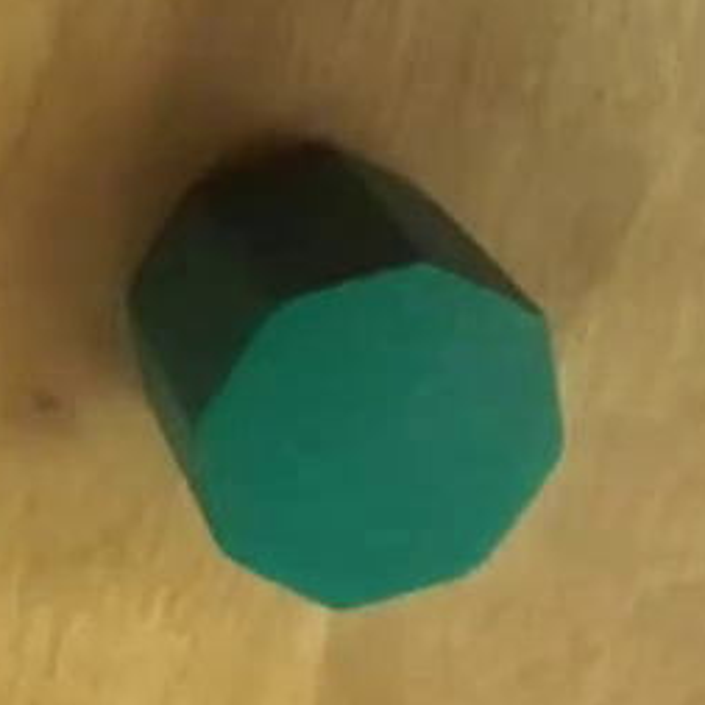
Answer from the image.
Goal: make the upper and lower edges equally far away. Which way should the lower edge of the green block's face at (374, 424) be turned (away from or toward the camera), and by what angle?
Turn it 23 degrees toward the camera.
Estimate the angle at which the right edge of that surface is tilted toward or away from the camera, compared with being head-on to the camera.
17 degrees away.
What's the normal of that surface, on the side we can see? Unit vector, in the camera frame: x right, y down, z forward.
[0.26, 0.35, -0.90]
